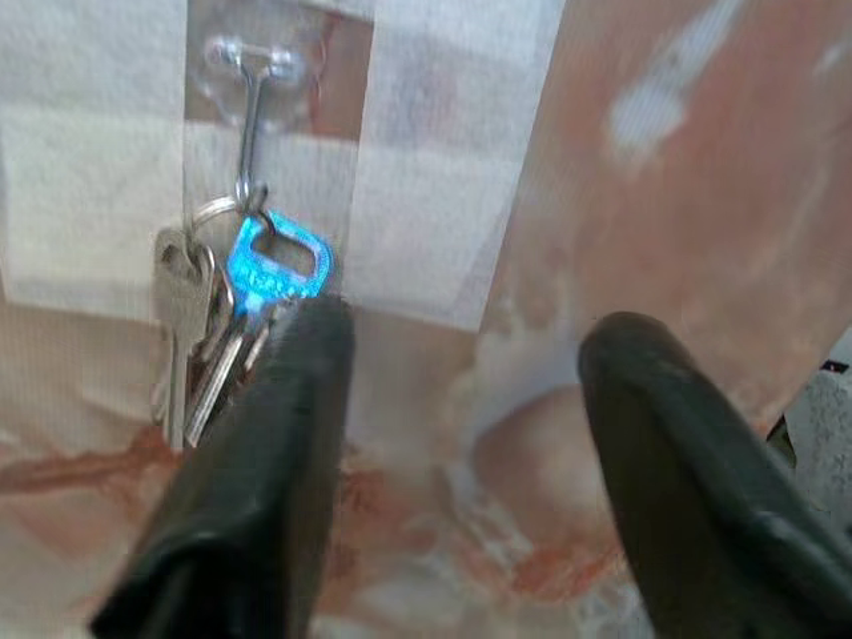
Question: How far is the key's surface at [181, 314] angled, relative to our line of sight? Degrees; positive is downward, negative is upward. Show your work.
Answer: Normal (right, down, forward): (0.12, 0.51, -0.85)
Result: 31

